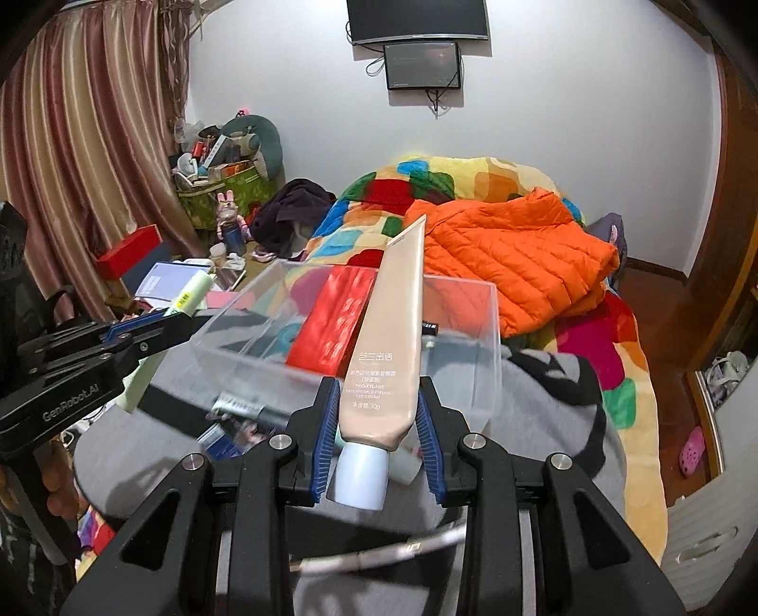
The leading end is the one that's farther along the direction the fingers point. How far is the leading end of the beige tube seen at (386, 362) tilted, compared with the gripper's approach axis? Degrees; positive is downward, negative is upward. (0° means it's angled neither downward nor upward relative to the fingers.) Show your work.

Ends: upper (413, 214); lower (355, 507)
Axis, lower to upper (right, down, forward): (0.19, -0.82, 0.55)
Fingers: (-0.02, -0.23, 0.97)
Result: -43

